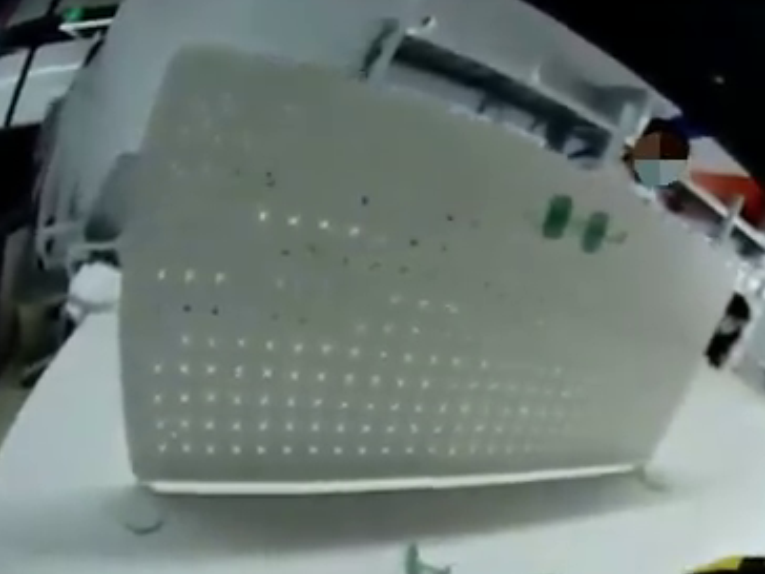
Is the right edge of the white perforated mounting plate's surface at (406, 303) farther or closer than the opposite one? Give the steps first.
Normal (right, down, forward): (0.23, 0.29, -0.93)
Result: Farther.

